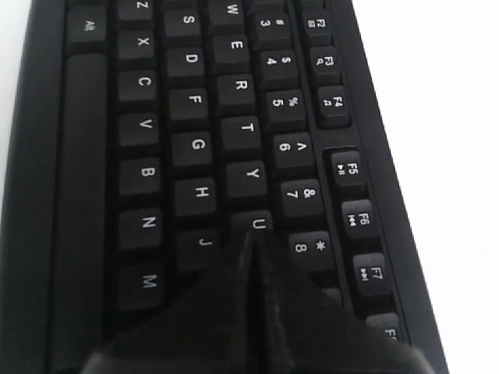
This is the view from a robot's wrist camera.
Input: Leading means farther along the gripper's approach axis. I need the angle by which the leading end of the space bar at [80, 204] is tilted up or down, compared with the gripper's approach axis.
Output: Up by 49 degrees
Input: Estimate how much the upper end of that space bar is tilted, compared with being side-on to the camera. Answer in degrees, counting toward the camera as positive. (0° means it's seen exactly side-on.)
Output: -19
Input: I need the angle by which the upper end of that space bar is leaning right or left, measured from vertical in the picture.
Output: Right by 2 degrees
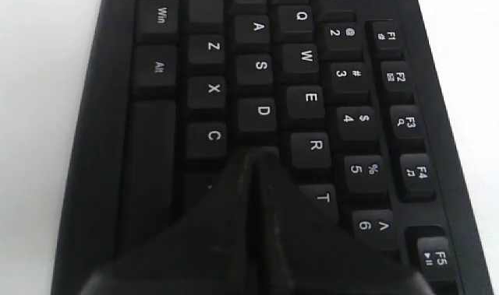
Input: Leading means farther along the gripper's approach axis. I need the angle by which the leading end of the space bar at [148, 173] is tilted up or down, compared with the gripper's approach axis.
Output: Up by 47 degrees
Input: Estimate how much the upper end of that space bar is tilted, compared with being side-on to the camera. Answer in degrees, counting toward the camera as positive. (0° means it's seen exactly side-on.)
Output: -11
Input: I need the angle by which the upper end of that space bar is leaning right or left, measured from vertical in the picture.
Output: Right by 5 degrees
